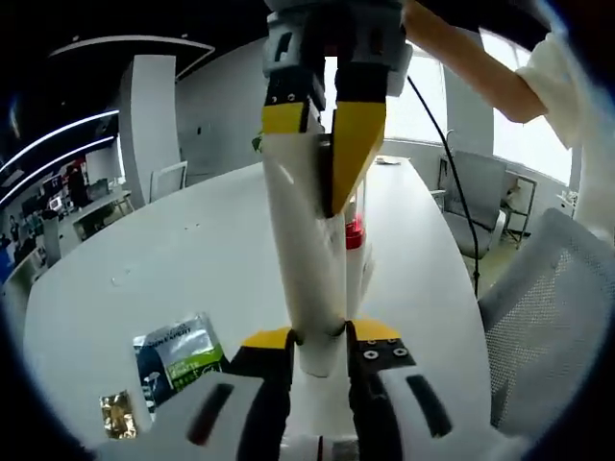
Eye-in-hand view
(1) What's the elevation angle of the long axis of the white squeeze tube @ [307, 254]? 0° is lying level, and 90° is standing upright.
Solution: 84°
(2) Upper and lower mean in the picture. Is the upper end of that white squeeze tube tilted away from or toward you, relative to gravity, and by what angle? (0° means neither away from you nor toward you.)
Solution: away by 4°
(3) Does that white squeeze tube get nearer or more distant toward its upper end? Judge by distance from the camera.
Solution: nearer
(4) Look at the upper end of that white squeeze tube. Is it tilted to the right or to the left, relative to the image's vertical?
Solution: left
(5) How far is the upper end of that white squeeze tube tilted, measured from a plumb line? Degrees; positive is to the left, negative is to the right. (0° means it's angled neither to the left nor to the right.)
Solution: 5
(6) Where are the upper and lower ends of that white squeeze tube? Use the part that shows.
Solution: [287, 130] and [329, 376]
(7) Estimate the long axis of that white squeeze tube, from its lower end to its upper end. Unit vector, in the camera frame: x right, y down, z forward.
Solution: x=-0.14, y=-0.91, z=-0.39
